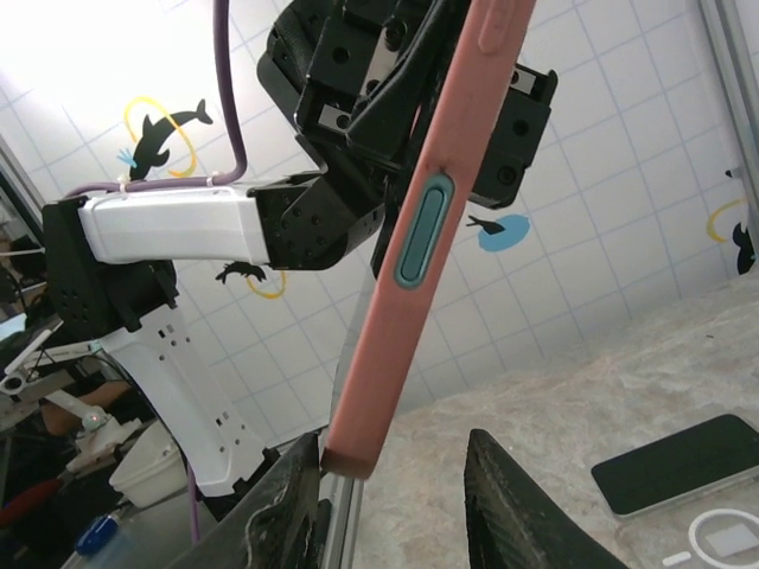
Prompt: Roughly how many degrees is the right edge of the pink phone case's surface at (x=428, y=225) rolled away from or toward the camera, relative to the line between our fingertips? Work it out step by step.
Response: Normal (right, down, forward): x=-0.03, y=0.14, z=-0.99
Line between the fingertips: x=1.00, y=-0.01, z=-0.03
Result: 0°

